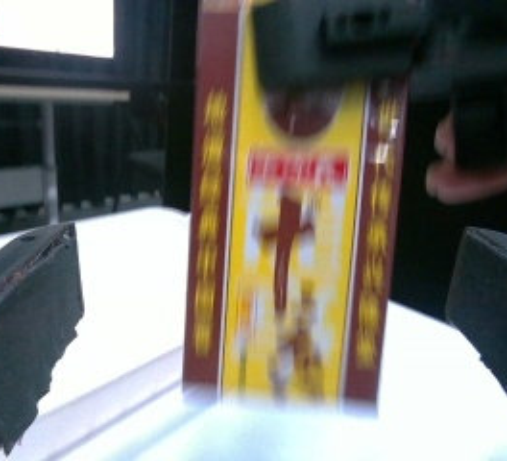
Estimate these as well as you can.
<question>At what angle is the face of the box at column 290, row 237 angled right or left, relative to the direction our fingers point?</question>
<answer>left by 7°</answer>
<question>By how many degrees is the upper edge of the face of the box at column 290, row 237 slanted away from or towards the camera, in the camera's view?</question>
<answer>towards by 8°</answer>
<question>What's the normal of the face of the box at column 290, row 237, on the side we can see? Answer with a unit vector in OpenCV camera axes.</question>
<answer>[-0.06, 0.12, -0.99]</answer>
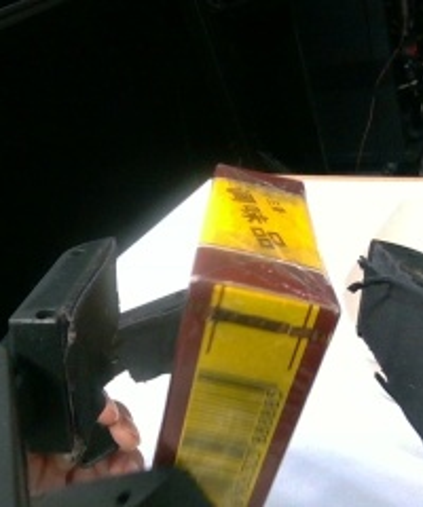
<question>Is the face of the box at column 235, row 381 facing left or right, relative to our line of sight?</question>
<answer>right</answer>
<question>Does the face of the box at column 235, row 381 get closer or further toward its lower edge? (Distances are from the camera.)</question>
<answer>further</answer>
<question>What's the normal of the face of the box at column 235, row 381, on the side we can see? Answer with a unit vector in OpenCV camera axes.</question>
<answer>[0.09, 0.47, -0.88]</answer>
